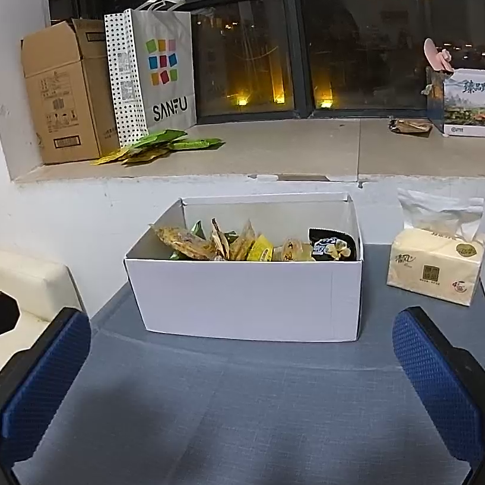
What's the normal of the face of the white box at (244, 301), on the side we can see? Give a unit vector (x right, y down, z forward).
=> (-0.20, 0.49, -0.85)
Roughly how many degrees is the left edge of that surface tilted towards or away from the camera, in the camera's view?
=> away by 14°
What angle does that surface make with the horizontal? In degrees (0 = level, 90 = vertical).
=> 90°
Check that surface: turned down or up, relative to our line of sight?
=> down
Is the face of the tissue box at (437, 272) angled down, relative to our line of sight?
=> yes
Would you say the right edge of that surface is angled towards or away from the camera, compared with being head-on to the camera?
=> towards
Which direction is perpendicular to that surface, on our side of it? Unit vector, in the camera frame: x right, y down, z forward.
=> (-0.64, 0.42, -0.64)
